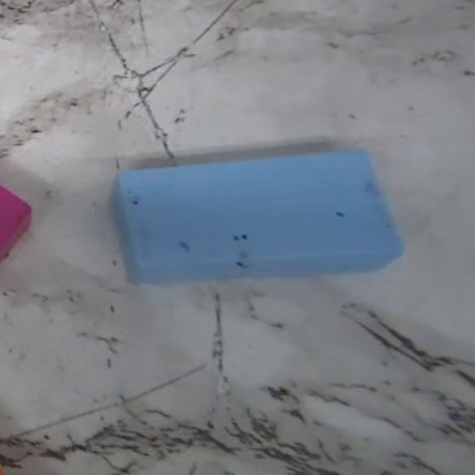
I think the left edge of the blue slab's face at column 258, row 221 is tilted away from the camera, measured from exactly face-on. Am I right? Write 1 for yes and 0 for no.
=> 0
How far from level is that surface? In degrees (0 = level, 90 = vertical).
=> 0 degrees.
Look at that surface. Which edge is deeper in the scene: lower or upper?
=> The upper edge.
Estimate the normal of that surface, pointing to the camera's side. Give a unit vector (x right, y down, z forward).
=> [0.23, -0.36, -0.91]
